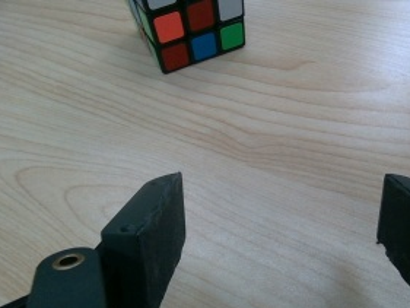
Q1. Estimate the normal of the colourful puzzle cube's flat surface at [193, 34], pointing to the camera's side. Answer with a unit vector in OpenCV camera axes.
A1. x=0.39, y=0.69, z=-0.62

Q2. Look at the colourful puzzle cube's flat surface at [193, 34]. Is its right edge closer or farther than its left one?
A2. Farther.

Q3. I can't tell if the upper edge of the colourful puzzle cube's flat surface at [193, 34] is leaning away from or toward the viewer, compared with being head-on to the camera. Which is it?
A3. Toward the viewer.

